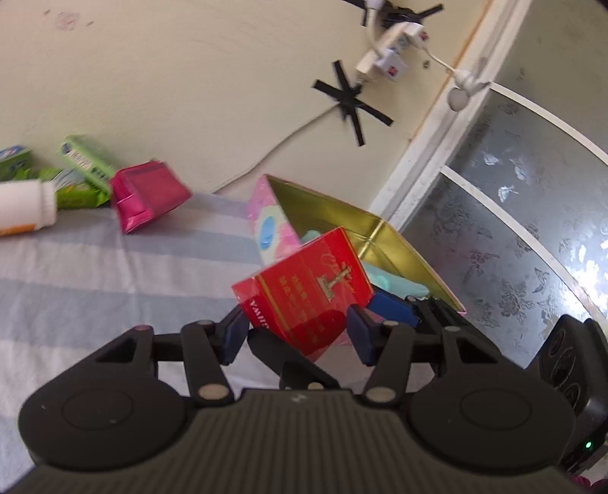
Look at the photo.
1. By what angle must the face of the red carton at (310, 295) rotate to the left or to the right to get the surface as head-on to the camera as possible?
Turn it 34° to the left
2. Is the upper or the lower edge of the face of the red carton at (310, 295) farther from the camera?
The upper edge
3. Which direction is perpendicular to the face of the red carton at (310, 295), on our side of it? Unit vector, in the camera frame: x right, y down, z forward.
(0.54, -0.27, -0.80)
